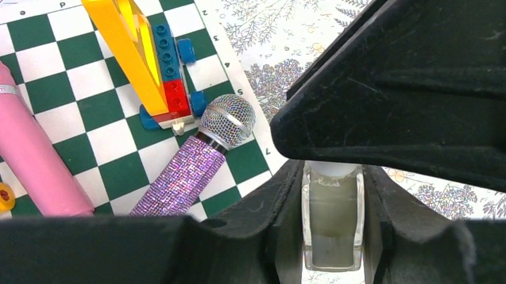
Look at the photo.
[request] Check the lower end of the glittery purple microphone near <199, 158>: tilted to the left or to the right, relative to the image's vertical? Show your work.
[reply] Ends: lower <149, 226>; upper <243, 98>
Result: left
